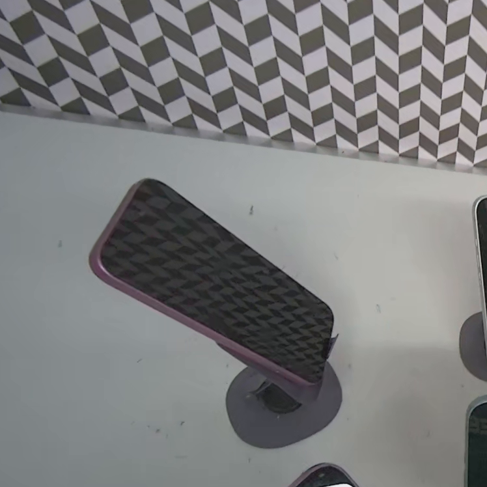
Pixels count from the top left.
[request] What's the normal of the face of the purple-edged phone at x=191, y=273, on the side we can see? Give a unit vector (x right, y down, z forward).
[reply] [0.67, -0.37, -0.64]
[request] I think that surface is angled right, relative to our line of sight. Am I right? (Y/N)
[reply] Y
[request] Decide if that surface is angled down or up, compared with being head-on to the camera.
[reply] up
